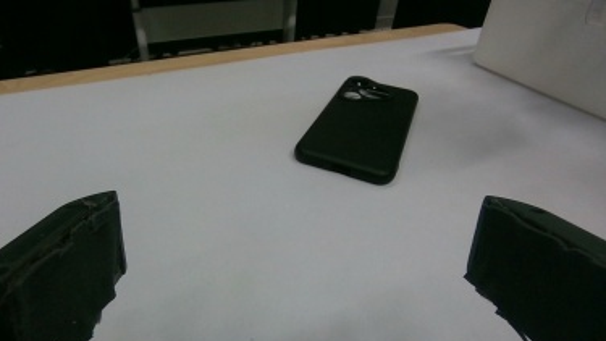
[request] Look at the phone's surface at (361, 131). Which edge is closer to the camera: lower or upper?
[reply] The lower edge.
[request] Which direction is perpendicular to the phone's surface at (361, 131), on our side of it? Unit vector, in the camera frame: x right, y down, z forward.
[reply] (0.11, -0.79, -0.60)
